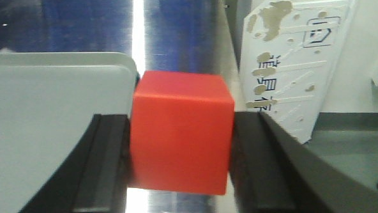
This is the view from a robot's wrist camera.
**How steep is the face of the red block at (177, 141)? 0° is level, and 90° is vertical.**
62°.

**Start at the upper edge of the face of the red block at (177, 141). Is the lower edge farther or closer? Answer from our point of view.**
Farther.

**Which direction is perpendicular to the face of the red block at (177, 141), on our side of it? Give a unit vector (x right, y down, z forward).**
[0.03, 0.36, -0.93]

